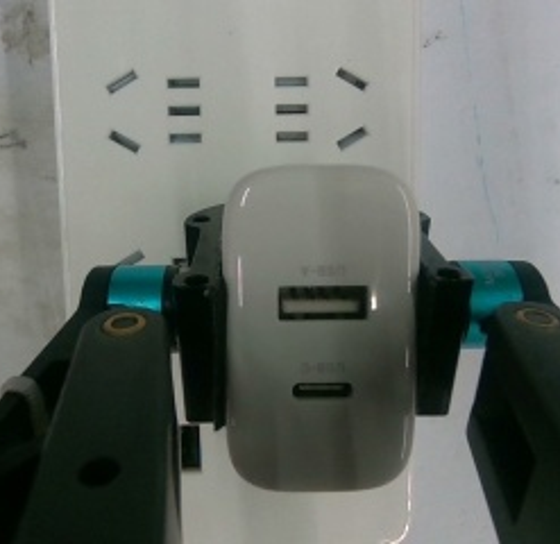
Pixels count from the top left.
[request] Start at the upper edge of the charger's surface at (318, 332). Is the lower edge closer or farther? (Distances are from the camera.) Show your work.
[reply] Normal (right, down, forward): [0.04, 0.08, -1.00]
Result: Farther.
